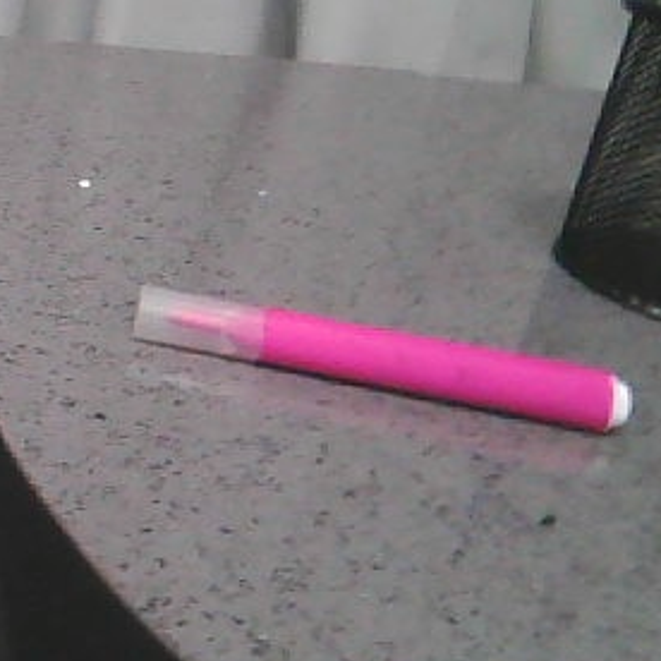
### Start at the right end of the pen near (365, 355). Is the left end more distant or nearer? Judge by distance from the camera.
Nearer

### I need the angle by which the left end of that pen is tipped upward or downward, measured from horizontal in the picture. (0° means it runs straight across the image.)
Upward by 11°

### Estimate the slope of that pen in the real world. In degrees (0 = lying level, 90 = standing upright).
0°

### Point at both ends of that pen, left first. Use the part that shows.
(137, 309) and (630, 409)

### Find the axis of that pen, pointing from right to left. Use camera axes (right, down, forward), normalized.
[-0.97, -0.18, -0.17]

